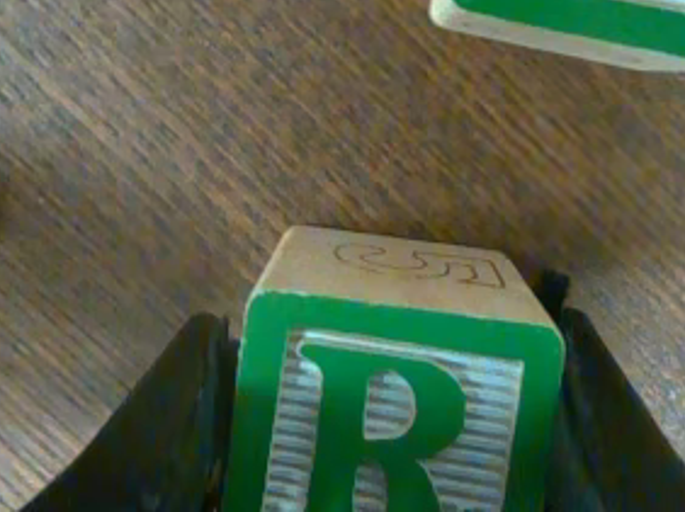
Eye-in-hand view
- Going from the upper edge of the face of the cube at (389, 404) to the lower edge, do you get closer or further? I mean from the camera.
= Further
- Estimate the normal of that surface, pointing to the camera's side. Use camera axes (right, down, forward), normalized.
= x=-0.04, y=0.20, z=-0.98
